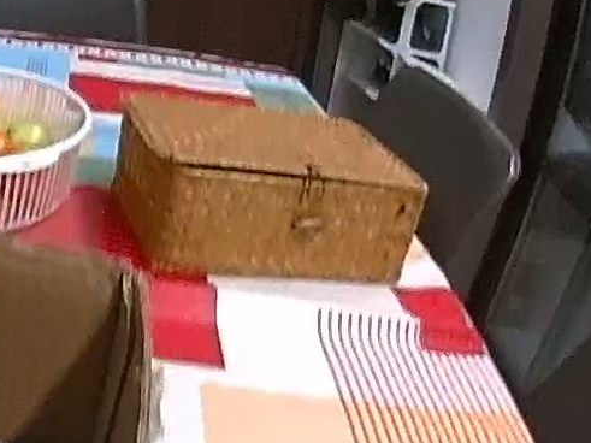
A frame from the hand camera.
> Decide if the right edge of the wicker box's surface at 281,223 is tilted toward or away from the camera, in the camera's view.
Away.
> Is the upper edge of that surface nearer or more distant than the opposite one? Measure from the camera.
Nearer.
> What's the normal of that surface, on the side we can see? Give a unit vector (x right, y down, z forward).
(0.41, 0.43, -0.80)
